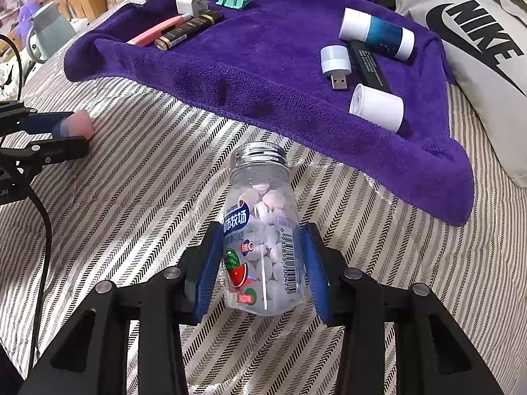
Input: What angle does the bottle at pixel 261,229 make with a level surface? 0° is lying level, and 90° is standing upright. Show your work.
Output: Ends: upper 256,141; lower 266,315
Axis, lower to upper (right, down, forward): (-0.06, -0.88, 0.47)
Up: (0.01, -0.35, -0.94)
Result: 8°
